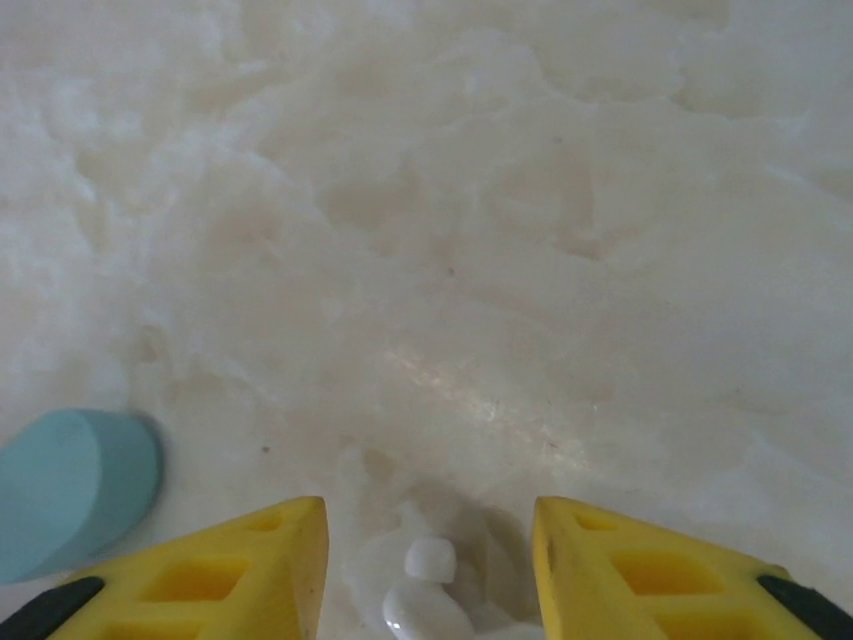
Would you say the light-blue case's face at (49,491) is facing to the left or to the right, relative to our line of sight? left
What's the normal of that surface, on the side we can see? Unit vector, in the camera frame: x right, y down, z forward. (-0.31, -0.21, -0.93)
